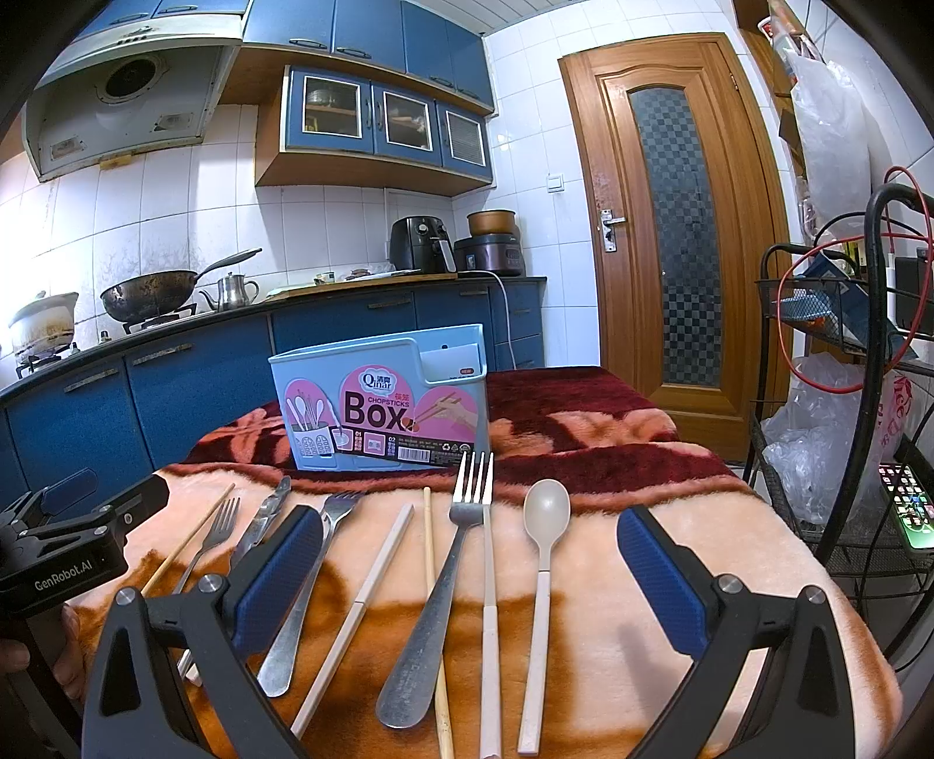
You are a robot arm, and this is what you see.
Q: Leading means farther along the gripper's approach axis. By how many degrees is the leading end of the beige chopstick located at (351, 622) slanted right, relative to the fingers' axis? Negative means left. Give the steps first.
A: Ends: upper (410, 504); lower (295, 736)
Axis, lower to upper (right, down, forward): x=0.15, y=-0.26, z=0.95
Fingers: x=0.00, y=-0.19, z=0.98
Result: 9
